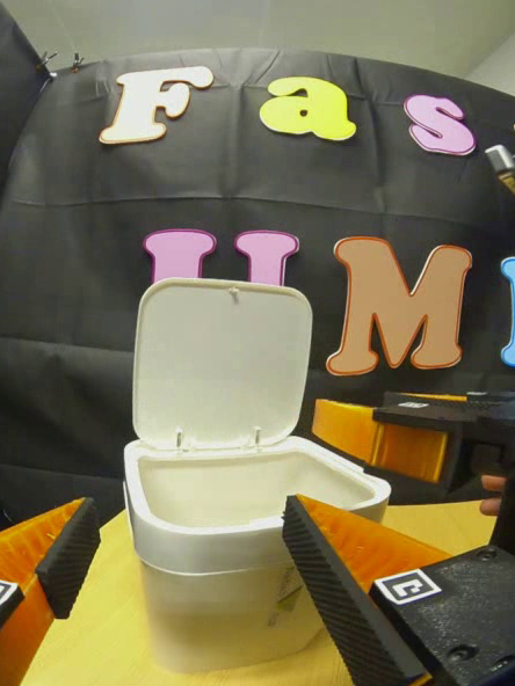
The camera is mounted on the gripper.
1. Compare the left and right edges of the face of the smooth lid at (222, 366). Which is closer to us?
left
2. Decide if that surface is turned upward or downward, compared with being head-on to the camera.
down
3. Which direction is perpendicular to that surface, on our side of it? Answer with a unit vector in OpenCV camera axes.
x=0.40, y=0.13, z=-0.91
